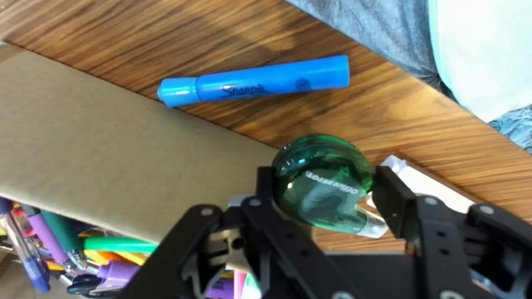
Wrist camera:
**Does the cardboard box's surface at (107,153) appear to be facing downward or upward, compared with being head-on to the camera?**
upward

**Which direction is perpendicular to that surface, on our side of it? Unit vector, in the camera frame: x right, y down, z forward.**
x=0.37, y=-0.73, z=-0.57

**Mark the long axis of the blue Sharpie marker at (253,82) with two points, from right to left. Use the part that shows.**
(349,69) and (157,96)

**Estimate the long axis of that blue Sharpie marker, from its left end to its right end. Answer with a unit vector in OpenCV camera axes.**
x=0.98, y=-0.10, z=-0.18

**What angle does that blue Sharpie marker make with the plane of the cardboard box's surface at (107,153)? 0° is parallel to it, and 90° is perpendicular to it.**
33°

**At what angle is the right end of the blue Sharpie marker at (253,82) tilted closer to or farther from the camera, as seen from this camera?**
12° closer to the camera

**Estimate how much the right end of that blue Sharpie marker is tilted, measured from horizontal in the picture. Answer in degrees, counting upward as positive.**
8

